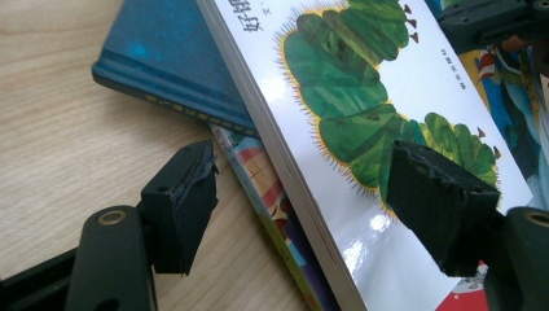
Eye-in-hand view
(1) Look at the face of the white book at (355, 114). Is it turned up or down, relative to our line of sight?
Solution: up
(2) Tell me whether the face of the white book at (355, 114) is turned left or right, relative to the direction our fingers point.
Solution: right
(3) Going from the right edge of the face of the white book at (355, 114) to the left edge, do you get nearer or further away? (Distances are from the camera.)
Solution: nearer
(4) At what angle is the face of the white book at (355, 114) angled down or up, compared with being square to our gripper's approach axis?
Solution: 34 degrees up
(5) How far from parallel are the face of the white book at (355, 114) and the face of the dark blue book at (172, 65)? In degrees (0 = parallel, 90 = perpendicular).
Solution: 1 degree
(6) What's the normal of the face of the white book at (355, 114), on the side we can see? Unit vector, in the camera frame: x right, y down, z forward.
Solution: (0.38, -0.25, -0.89)
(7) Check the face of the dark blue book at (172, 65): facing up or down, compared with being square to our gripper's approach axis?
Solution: up
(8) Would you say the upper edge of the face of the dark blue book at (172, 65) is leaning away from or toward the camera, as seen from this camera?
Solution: away from the camera
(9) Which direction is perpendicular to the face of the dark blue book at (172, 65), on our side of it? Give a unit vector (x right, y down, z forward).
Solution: (0.40, -0.27, -0.88)
